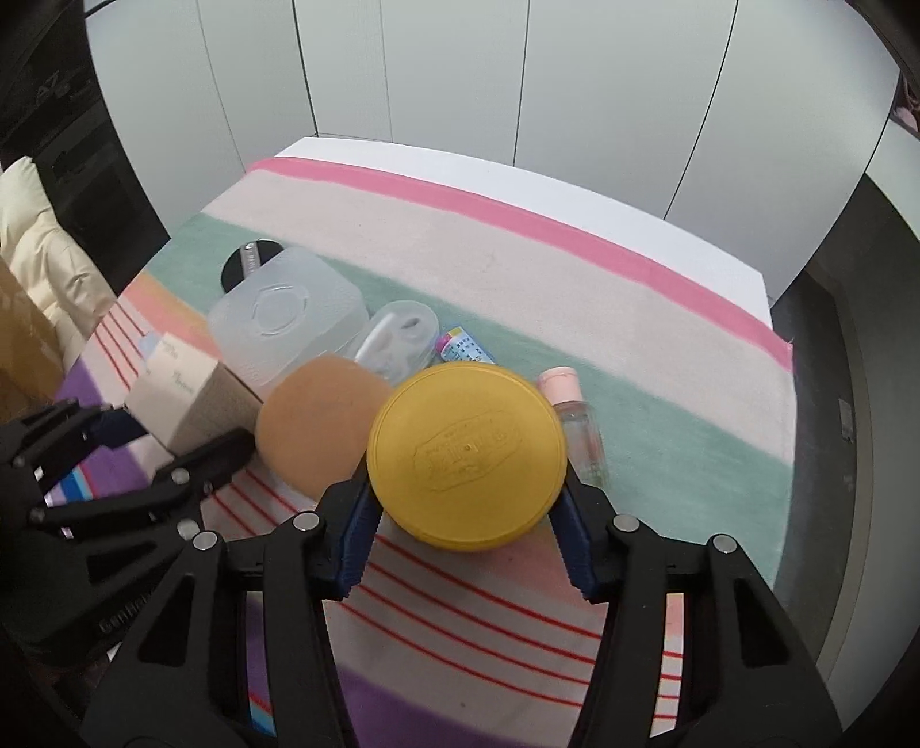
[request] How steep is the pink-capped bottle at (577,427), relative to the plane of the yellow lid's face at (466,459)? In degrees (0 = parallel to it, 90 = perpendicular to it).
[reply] 4 degrees
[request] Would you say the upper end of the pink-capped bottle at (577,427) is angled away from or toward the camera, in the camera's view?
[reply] away from the camera
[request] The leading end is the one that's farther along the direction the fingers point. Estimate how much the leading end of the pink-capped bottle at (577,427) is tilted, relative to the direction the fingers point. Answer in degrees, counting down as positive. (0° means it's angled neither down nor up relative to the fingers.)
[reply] -49
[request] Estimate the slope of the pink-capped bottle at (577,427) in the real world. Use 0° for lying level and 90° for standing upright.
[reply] 4 degrees
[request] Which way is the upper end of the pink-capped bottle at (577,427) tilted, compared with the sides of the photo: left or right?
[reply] left
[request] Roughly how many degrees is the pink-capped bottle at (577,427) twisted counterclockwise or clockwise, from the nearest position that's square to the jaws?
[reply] counterclockwise by 18 degrees
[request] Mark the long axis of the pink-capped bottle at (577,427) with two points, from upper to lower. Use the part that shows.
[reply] (555,366) and (598,489)
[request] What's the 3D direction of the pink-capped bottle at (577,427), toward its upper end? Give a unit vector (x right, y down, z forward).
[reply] [-0.24, -0.89, 0.40]
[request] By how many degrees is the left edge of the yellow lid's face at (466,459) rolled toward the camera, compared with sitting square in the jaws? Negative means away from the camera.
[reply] -2
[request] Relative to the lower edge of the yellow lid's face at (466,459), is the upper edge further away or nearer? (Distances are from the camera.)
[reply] further away
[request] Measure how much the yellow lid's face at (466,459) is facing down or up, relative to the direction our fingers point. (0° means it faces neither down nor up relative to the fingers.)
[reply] up by 45 degrees
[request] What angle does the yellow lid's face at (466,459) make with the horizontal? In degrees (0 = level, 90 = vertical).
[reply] 2 degrees
